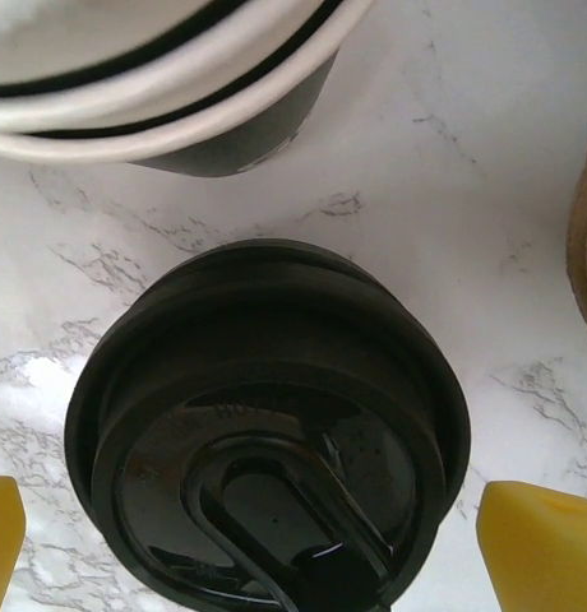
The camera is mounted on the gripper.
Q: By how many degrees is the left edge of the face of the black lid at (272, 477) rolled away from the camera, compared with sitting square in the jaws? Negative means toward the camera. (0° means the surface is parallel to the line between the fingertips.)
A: 1
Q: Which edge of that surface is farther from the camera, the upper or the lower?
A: lower
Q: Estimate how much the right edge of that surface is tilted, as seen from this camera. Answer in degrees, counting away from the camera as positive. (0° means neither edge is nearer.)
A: 1
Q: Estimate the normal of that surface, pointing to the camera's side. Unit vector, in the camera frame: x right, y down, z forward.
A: [0.06, 0.32, -0.94]
